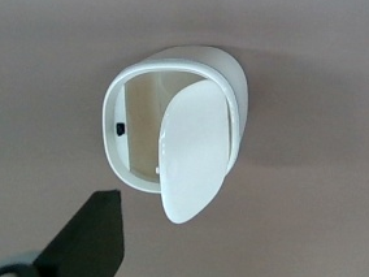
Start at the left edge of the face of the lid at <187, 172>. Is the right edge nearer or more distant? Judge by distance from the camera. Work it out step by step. Normal (right, down, forward): x=0.87, y=0.02, z=-0.49
Result: more distant
